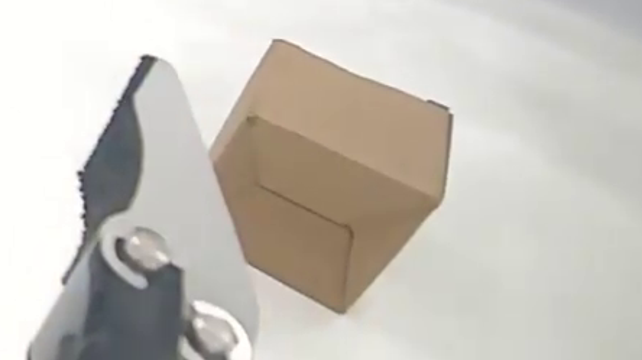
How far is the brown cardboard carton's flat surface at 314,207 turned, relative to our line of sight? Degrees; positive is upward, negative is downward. -33
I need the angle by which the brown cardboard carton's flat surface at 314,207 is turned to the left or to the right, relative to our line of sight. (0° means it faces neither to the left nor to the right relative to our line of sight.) 11° left
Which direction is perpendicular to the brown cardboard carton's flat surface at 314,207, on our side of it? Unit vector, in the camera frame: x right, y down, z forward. [-0.15, 0.51, -0.85]
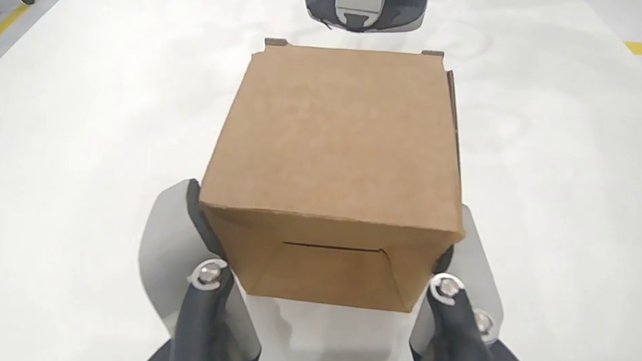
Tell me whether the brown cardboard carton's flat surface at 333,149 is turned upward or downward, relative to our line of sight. up
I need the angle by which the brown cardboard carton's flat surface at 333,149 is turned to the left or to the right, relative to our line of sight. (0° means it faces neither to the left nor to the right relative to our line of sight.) 0°
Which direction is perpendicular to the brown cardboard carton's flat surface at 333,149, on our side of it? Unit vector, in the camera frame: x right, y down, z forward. [-0.02, -0.64, -0.77]
